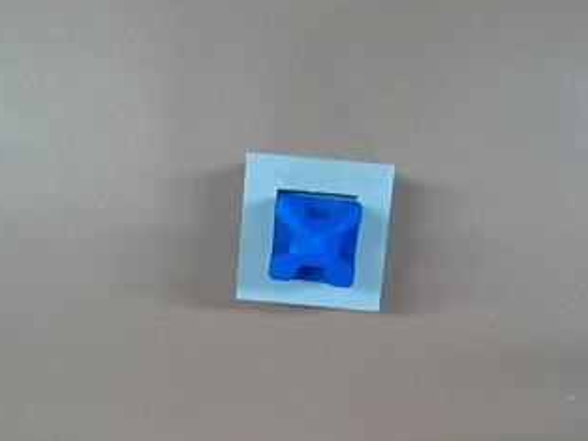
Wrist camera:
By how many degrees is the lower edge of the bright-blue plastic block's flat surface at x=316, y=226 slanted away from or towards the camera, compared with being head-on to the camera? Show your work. Normal (right, down, forward): (-0.02, -0.03, -1.00)
Result: towards the camera by 1°
